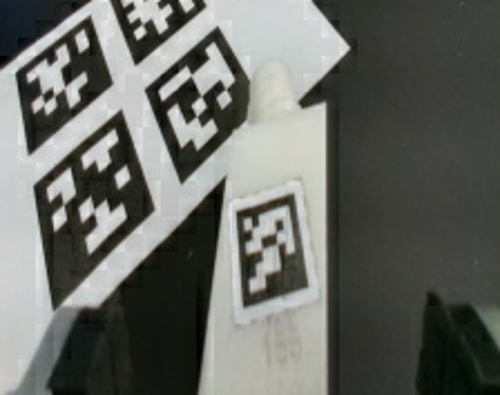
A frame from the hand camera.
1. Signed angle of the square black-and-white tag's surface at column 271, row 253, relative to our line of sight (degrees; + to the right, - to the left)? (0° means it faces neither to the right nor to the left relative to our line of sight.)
-5
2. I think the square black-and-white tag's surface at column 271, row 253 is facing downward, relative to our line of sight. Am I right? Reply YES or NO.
NO
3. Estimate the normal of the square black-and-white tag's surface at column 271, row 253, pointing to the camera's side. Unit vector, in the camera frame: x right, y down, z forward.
(-0.13, -0.59, -0.80)
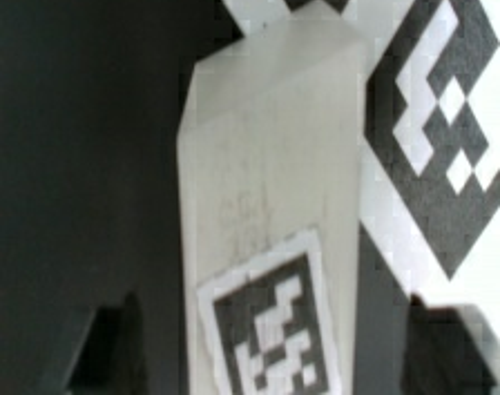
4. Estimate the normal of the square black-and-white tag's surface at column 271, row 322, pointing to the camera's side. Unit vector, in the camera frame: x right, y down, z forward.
(0.05, 0.42, -0.91)
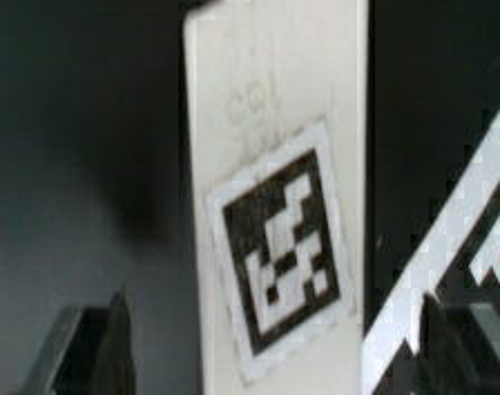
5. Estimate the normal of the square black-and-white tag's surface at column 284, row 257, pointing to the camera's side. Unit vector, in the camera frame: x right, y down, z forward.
(0.14, 0.33, -0.93)
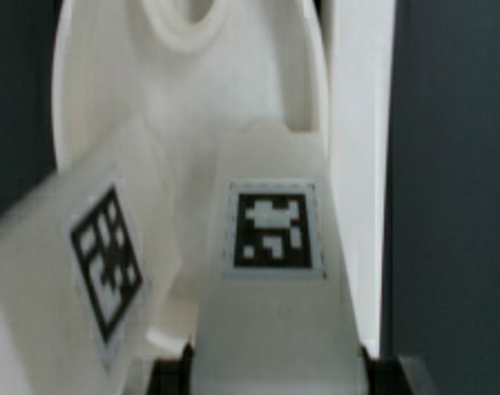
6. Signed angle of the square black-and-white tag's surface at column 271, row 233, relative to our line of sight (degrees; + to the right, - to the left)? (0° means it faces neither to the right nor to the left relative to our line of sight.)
3
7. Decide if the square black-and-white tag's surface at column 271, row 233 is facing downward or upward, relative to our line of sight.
upward
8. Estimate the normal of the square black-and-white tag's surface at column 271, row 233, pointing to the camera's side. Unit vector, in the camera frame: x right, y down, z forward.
(-0.01, -0.80, -0.60)
